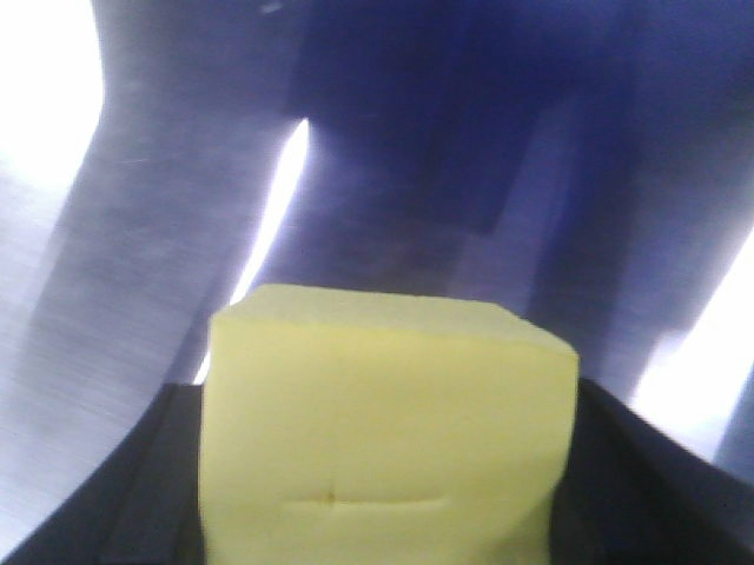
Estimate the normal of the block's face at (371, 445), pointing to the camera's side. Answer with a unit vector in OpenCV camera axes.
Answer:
[0.11, 0.04, -0.99]
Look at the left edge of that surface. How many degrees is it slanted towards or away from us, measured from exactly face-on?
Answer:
towards us by 6°
